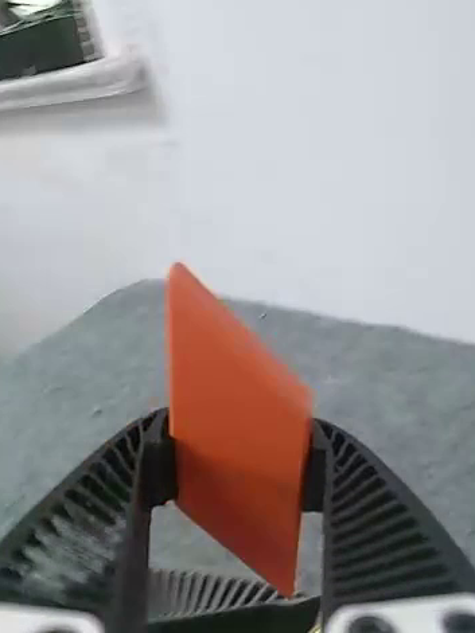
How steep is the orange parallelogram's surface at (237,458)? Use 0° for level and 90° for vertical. 85 degrees.
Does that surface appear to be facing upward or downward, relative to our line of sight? Down.
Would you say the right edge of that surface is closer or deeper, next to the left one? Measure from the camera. Closer.
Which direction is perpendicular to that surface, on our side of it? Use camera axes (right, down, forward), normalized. [-0.24, 0.45, -0.86]
